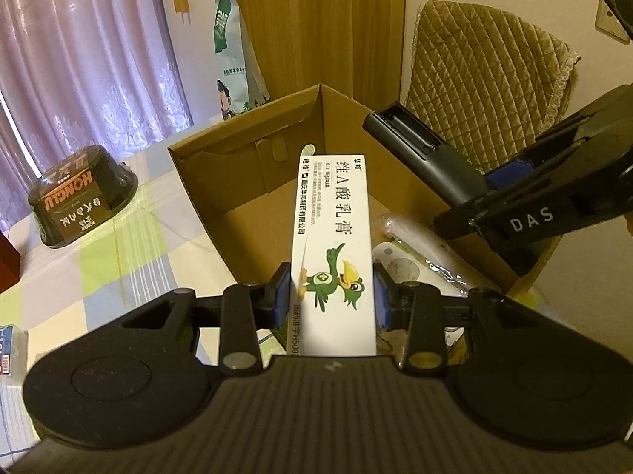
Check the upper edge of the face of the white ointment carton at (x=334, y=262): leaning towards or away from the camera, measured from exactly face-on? away
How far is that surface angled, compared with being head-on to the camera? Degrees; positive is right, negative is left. -1
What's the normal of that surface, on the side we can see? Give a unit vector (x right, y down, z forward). [-0.06, -0.48, -0.87]
